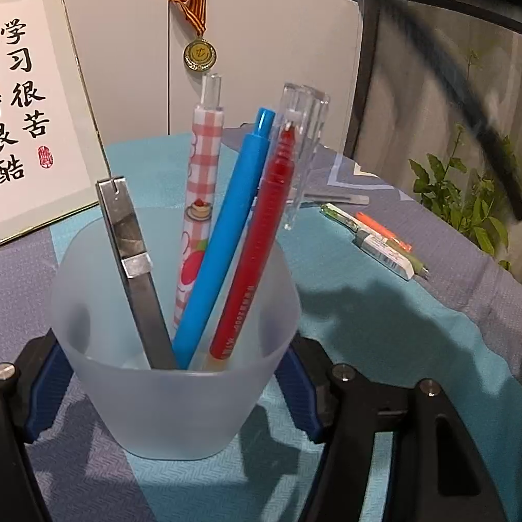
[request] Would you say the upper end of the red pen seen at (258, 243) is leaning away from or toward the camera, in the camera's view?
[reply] Toward.
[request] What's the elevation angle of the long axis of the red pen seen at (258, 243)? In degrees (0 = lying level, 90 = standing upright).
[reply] 74 degrees.
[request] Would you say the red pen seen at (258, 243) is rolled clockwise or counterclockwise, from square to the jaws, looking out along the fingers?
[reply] Clockwise.
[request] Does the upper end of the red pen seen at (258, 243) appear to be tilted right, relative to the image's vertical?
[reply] Yes.
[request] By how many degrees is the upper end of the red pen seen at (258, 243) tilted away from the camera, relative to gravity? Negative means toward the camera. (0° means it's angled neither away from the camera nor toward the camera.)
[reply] 15
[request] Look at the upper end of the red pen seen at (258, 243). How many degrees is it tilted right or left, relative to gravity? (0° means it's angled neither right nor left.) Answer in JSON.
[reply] {"direction": "right", "degrees": 6}
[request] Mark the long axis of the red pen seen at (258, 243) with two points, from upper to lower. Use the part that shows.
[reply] (292, 123) and (216, 359)
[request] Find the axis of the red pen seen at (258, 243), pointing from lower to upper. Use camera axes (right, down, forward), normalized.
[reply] [0.29, -0.86, -0.41]
